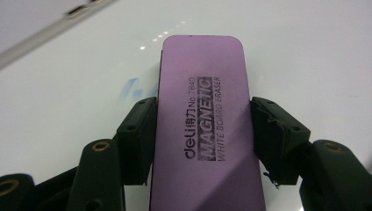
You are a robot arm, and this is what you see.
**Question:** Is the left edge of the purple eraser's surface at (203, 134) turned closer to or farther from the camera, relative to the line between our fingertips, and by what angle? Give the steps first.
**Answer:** Normal (right, down, forward): [0.01, -0.42, -0.91]
Line between the fingertips: [1.00, 0.00, 0.00]
Result: 1° closer.

